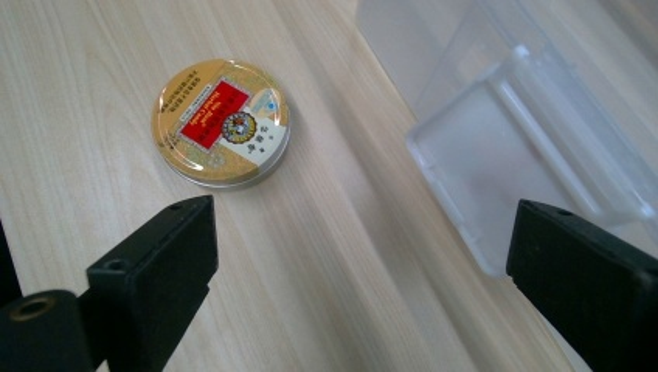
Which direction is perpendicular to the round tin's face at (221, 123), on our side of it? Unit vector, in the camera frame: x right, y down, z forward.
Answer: [0.07, -0.28, -0.96]
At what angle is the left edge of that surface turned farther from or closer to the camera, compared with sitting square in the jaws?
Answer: closer by 4°
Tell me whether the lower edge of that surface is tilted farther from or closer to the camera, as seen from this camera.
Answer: closer
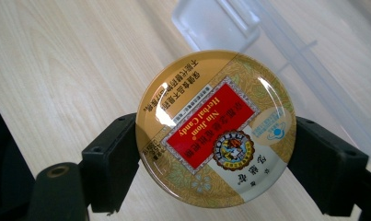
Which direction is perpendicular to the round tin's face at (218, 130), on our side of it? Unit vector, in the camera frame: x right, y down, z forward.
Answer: [-0.06, 0.01, -1.00]
